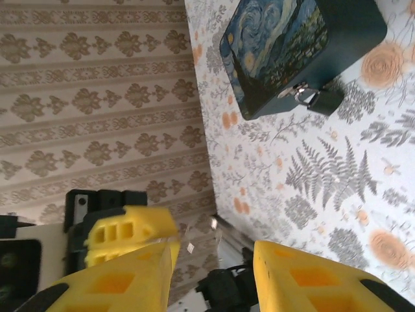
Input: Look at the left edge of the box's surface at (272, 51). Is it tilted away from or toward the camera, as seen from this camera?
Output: away from the camera
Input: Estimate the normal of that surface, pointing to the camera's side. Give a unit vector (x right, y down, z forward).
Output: [-0.91, 0.21, -0.35]
